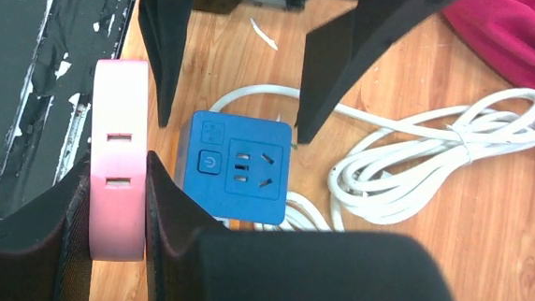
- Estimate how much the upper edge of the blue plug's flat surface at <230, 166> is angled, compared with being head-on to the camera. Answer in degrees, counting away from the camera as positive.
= 1
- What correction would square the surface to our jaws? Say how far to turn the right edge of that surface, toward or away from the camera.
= Turn it 1° toward the camera
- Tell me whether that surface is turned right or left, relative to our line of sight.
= Right
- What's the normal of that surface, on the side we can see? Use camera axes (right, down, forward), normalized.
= (0.32, -0.05, -0.95)
